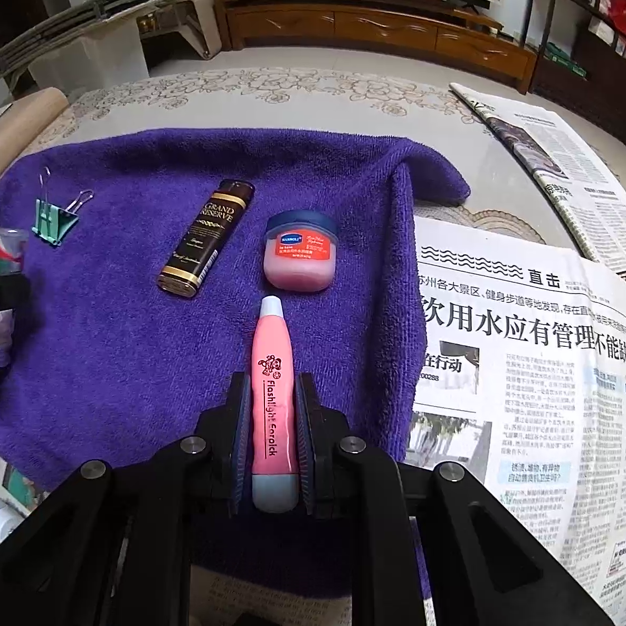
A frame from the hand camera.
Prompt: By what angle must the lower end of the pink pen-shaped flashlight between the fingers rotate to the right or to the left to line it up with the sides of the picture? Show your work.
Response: Ends: lower x=275, y=512; upper x=271, y=295
Result: turn it 1° left

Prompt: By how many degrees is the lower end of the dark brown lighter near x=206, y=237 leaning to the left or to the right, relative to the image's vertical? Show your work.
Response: Ends: lower x=172, y=296; upper x=243, y=178
Result: 31° left

